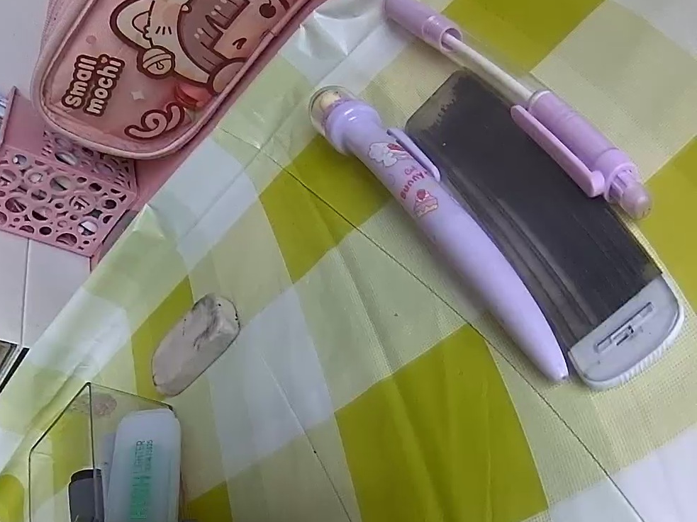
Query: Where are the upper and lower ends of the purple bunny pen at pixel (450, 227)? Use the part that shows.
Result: (315, 93) and (562, 380)
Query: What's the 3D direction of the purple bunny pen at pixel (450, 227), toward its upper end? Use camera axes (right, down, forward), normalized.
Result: x=-0.44, y=-0.65, z=0.62
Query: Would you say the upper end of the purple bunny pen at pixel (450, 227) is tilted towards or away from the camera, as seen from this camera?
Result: away from the camera
